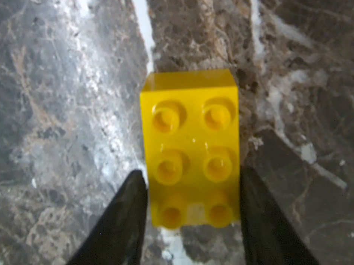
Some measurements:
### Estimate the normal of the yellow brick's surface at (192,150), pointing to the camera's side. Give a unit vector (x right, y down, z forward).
x=0.00, y=0.45, z=-0.89

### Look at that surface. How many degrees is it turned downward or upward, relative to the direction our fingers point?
18 degrees up

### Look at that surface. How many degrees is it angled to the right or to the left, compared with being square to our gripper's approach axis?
3 degrees right

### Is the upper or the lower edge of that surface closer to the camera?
Upper

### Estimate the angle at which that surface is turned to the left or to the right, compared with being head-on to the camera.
4 degrees right

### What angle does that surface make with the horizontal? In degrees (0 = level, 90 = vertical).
3 degrees

